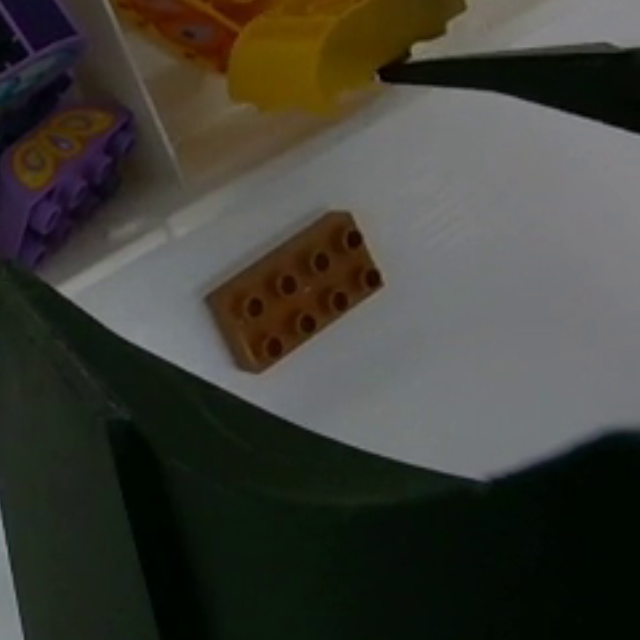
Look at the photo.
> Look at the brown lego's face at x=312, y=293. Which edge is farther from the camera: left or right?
right
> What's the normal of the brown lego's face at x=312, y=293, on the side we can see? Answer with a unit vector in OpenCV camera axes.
[0.65, 0.04, -0.76]
